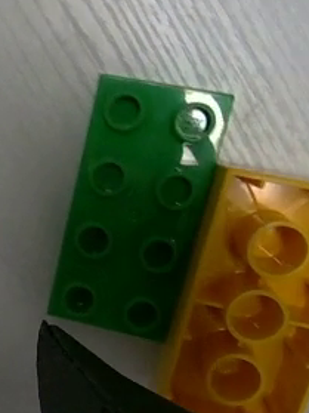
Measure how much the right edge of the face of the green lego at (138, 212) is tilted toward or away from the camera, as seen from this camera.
Away from the camera by 1°
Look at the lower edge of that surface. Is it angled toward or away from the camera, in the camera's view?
Away from the camera
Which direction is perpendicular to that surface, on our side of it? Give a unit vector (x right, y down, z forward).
[0.05, 0.14, -0.99]
